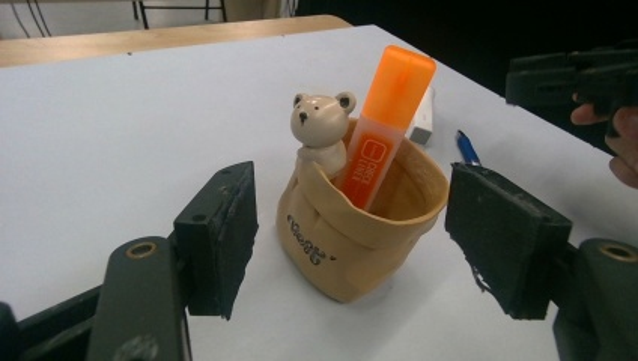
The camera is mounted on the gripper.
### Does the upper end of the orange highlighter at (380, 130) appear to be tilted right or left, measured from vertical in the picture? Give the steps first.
Ends: upper (411, 50); lower (351, 204)
Result: right

